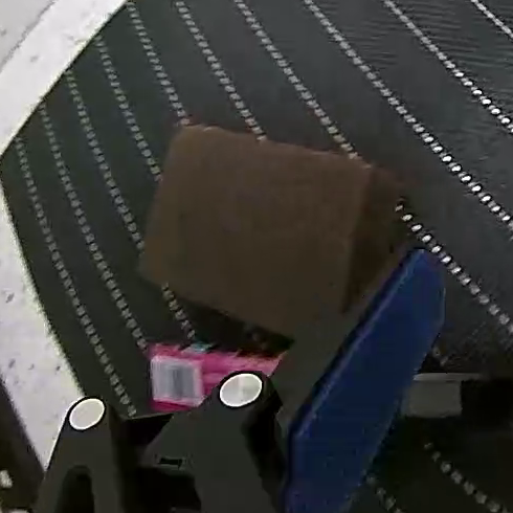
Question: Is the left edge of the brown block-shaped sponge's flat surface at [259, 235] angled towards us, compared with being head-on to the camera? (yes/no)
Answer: no

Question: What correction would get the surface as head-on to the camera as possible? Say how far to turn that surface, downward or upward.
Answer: turn it down by 12 degrees

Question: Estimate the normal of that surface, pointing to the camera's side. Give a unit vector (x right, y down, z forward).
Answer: [-0.53, -0.14, -0.84]

